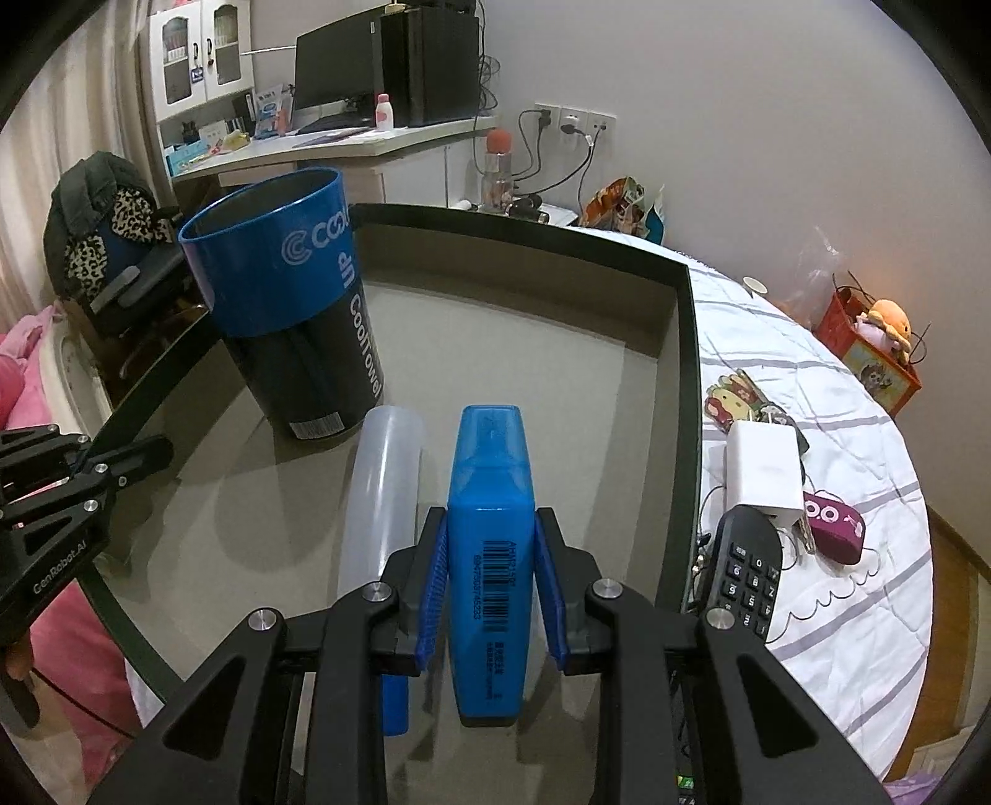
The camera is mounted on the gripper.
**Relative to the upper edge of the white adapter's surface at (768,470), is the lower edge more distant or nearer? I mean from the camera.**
nearer

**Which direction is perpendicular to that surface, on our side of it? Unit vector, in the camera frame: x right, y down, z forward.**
(-0.23, -0.63, -0.74)

